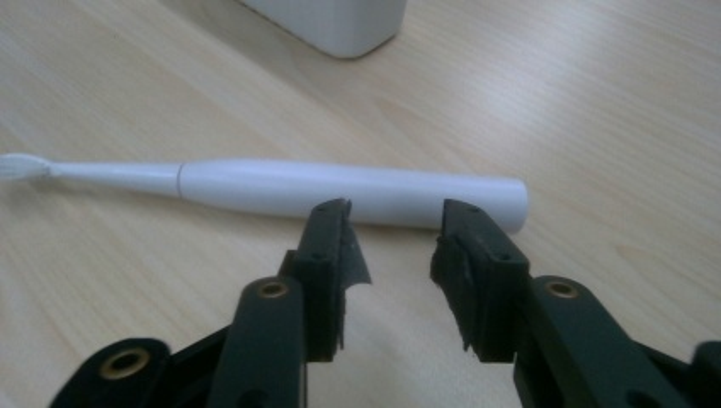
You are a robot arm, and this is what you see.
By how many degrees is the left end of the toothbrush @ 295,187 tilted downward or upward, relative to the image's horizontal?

4° upward

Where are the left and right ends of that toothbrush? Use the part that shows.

0,169 and 527,202

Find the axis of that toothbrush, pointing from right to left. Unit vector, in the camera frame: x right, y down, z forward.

x=-1.00, y=-0.06, z=-0.02

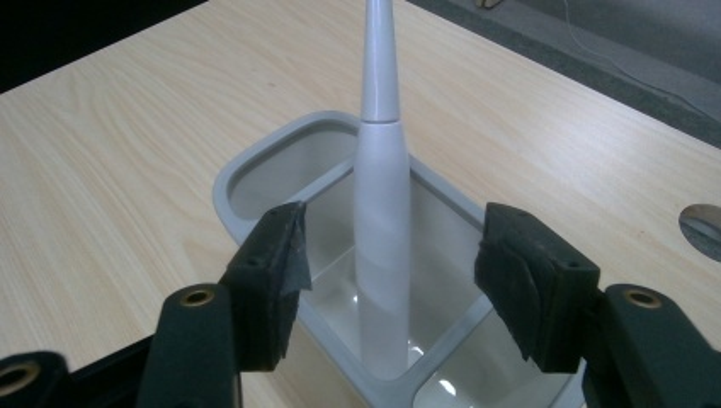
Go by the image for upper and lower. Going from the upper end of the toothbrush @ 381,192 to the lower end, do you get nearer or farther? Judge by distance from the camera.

farther

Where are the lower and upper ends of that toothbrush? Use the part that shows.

382,378 and 381,0

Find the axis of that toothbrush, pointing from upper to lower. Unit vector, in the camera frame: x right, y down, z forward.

x=0.02, y=0.96, z=0.29

